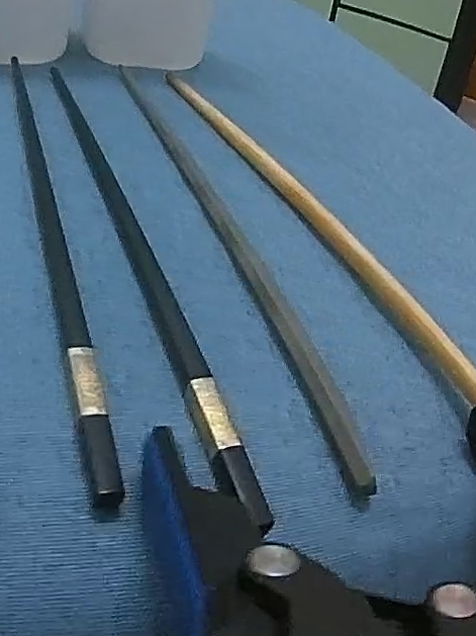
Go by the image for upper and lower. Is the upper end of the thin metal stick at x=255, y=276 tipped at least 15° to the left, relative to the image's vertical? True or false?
True
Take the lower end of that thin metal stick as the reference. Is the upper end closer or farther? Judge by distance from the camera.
Farther
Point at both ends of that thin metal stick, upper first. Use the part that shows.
x=120, y=68 and x=373, y=493
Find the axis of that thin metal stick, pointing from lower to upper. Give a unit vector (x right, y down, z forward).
(-0.36, -0.68, 0.64)
